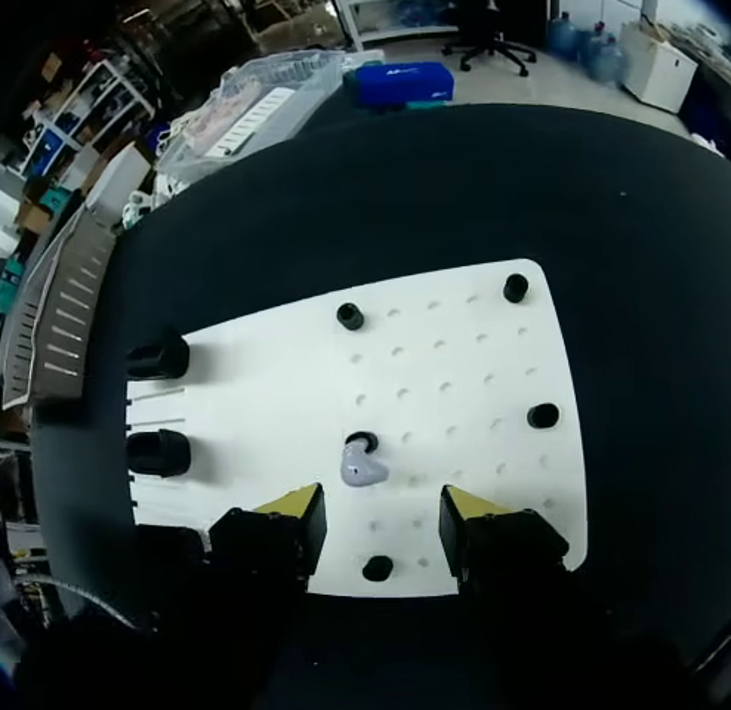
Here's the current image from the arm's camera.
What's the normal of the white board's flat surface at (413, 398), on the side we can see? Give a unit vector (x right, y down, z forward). [-0.27, -0.25, -0.93]
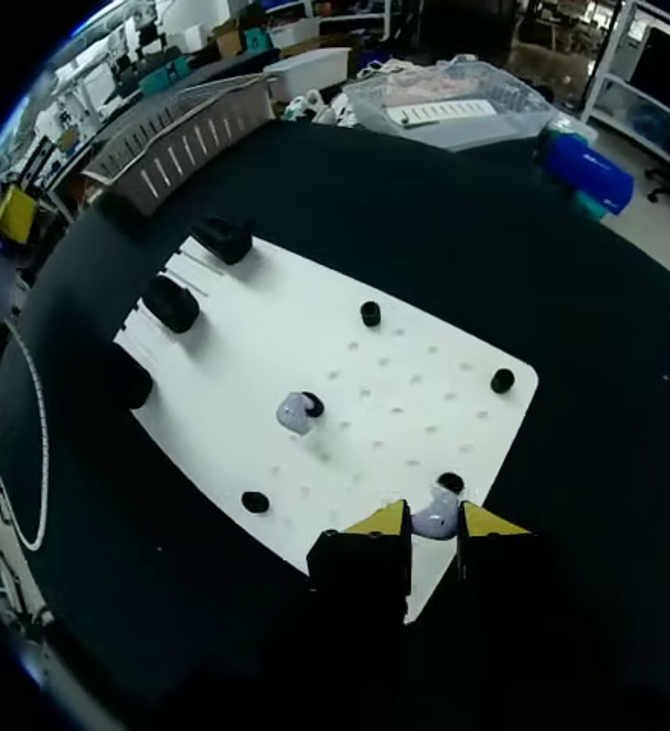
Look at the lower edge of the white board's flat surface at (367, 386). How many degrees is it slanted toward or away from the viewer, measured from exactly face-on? 18° toward the viewer.
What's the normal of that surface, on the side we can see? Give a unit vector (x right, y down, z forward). [-0.23, -0.36, -0.90]
